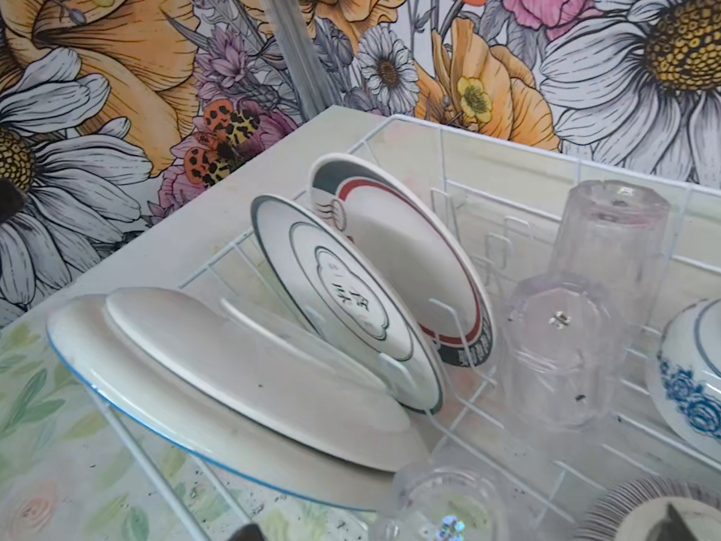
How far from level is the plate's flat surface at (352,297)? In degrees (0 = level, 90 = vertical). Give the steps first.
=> Normal (right, down, forward): x=-0.71, y=0.59, z=-0.38
Up: x=-0.33, y=-0.70, z=-0.63
Result: 87 degrees
